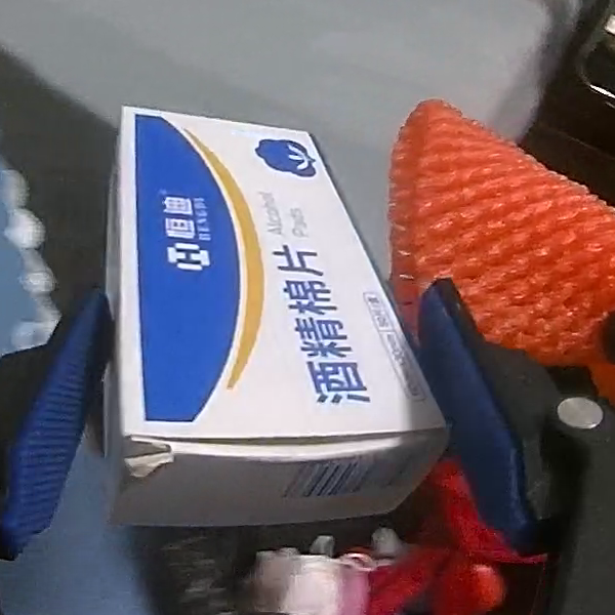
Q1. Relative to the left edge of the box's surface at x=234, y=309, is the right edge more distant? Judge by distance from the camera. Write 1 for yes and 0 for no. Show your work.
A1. Normal (right, down, forward): [0.29, -0.58, -0.76]
Result: 1

